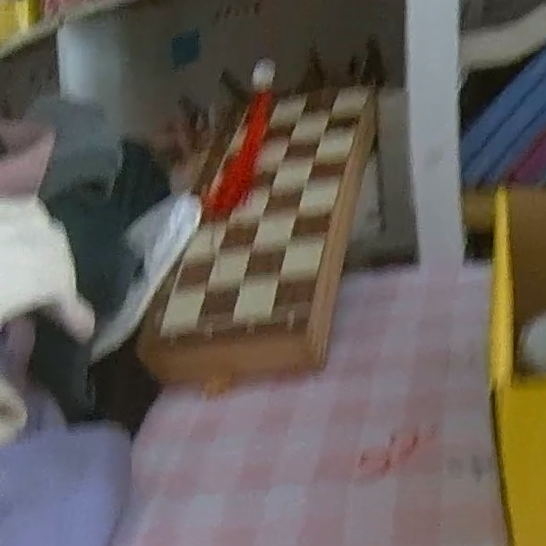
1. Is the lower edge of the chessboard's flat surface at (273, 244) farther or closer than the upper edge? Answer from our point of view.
Closer
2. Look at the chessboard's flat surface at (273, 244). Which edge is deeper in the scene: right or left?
The left edge
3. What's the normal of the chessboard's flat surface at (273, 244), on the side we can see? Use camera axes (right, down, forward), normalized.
x=-0.33, y=-0.64, z=-0.69
